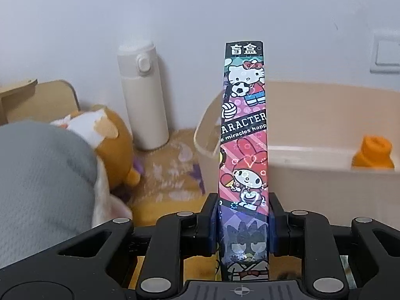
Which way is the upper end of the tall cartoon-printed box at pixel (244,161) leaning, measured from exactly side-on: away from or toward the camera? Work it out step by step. Ends: upper (242,40); lower (245,281)
Axis, lower to upper (right, down, forward): x=0.06, y=-0.91, z=0.40
Result: Away from the camera
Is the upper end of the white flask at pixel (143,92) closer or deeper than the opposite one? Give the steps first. Ends: upper (135,35); lower (155,149)
Axis, lower to upper (right, down, forward): x=-0.10, y=-0.81, z=-0.58
Result: Closer
